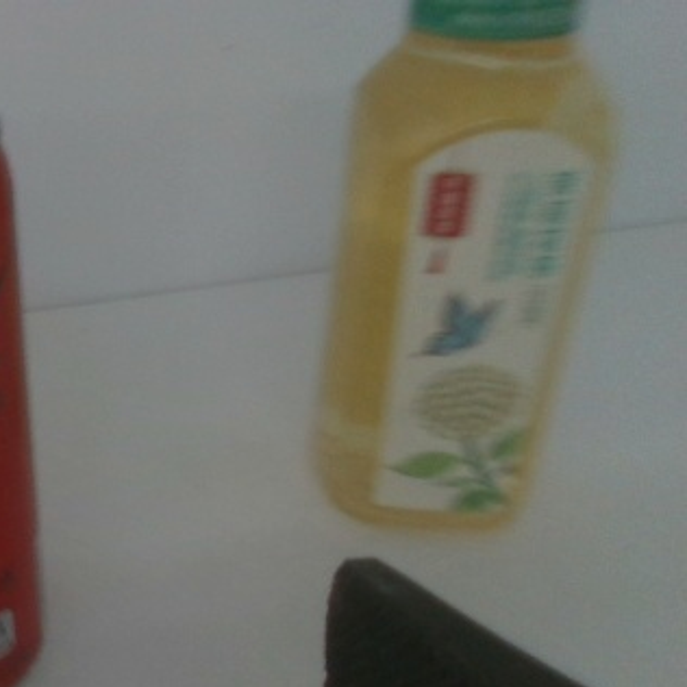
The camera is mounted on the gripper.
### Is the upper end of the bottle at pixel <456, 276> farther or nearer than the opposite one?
nearer

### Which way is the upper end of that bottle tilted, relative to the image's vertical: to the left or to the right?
right

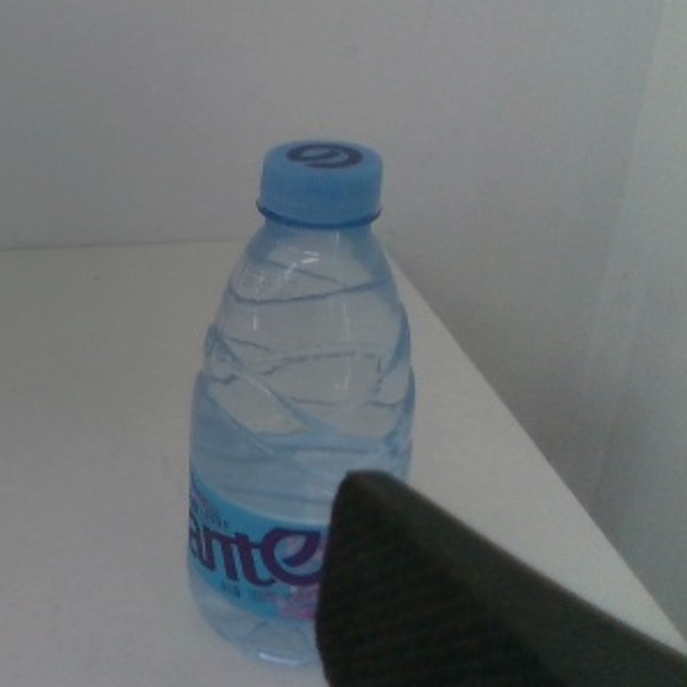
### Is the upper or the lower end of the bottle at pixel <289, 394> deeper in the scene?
lower

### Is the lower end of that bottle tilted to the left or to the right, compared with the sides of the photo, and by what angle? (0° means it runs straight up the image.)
13 degrees left

